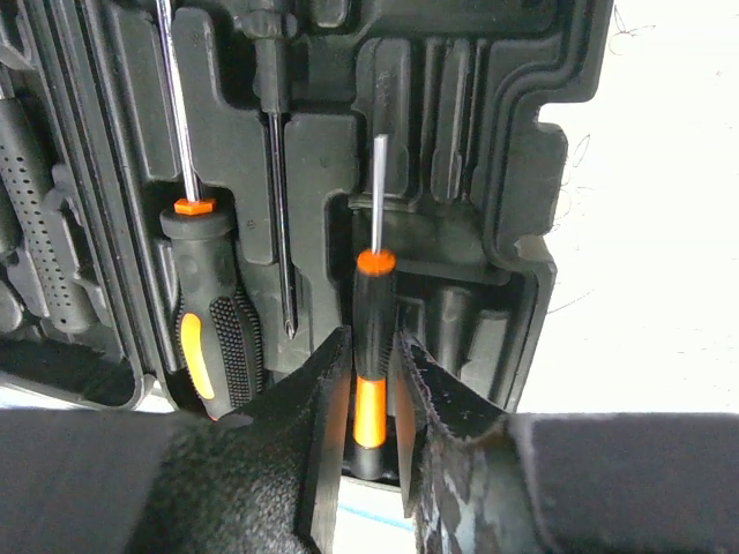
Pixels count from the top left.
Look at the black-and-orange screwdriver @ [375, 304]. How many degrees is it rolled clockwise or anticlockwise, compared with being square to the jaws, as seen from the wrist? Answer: 3 deg clockwise.
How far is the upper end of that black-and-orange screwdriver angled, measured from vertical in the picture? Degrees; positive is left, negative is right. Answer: -2
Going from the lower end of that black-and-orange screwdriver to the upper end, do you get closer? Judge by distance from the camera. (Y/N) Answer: Y
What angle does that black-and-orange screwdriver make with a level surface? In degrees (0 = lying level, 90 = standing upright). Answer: 3 deg.
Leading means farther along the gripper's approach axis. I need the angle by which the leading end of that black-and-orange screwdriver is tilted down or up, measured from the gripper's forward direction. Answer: 64 deg up.
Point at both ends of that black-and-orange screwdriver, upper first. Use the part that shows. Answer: [381, 135] and [368, 479]
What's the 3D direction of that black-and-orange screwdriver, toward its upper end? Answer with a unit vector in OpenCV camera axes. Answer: [0.03, -0.92, -0.40]
